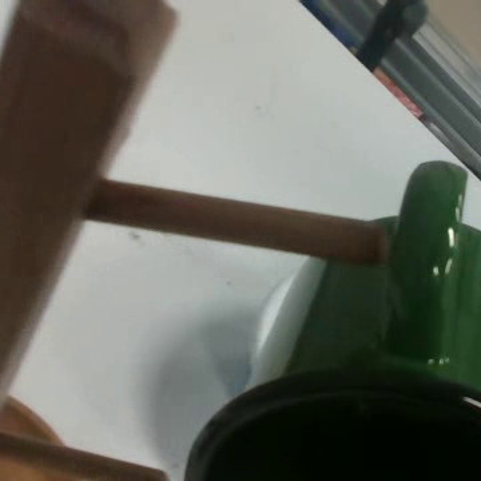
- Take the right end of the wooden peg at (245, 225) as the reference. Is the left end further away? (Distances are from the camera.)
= Yes
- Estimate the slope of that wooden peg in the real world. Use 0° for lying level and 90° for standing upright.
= 35 degrees
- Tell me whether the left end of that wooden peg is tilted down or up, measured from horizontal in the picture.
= Up
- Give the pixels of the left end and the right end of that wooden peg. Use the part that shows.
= (86, 197) and (389, 250)
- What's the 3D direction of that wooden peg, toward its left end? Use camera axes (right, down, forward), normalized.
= [-0.93, -0.16, 0.33]
